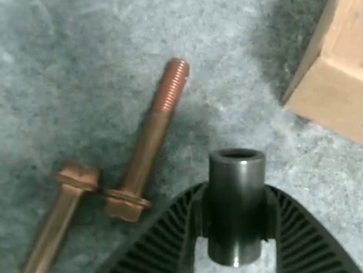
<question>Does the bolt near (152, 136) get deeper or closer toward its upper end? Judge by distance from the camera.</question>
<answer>Deeper.</answer>
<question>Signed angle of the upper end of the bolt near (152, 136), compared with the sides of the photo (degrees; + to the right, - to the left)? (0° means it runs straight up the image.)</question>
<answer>20</answer>
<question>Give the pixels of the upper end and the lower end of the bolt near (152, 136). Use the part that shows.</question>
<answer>(180, 59) and (121, 219)</answer>
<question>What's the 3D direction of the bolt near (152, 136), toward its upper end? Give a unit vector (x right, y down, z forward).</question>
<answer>(0.29, -0.91, 0.30)</answer>
